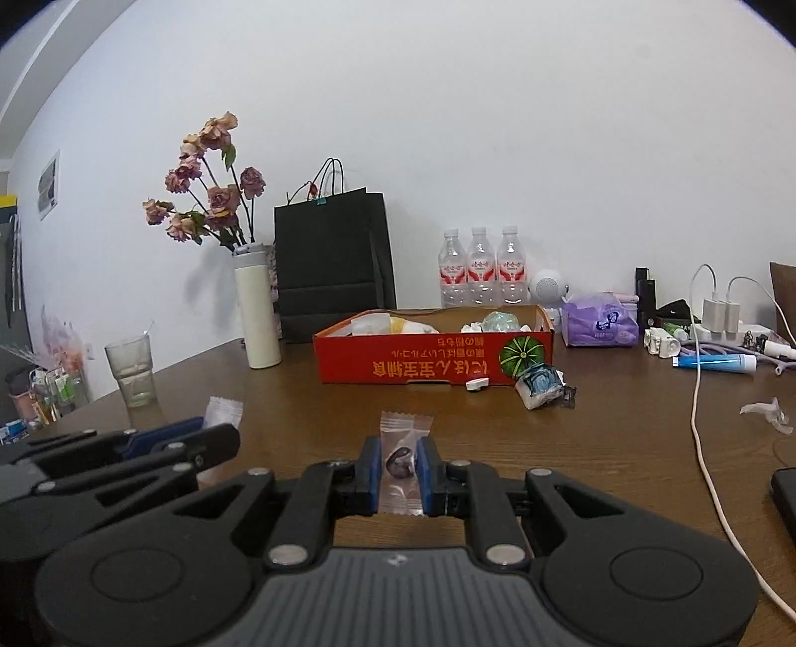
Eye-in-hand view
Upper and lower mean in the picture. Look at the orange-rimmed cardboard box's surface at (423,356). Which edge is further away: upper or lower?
Lower
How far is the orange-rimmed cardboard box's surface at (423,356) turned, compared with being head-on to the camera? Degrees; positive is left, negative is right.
13
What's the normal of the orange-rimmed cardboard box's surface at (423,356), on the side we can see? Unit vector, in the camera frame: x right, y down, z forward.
x=-0.28, y=0.25, z=-0.93
